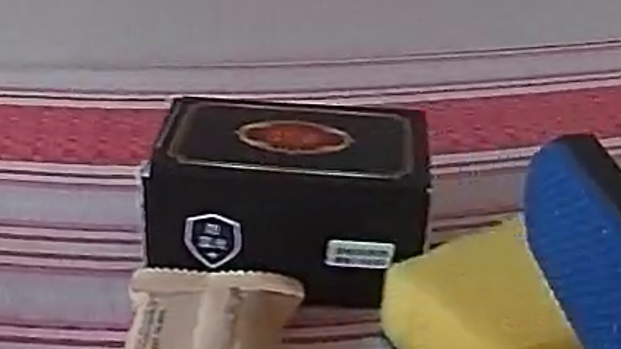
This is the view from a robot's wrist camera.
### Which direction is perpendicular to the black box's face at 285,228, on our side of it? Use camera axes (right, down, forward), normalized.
[-0.05, 0.41, -0.91]

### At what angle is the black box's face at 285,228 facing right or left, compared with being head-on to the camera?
5° left

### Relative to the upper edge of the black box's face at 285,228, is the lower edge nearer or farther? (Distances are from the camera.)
Farther

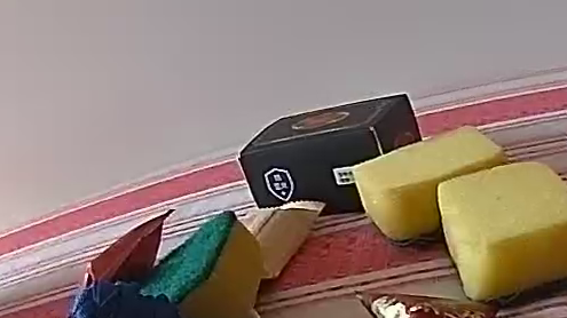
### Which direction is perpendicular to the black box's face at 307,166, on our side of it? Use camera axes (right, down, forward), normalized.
[-0.46, 0.30, -0.83]

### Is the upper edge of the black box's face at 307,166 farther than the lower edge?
No

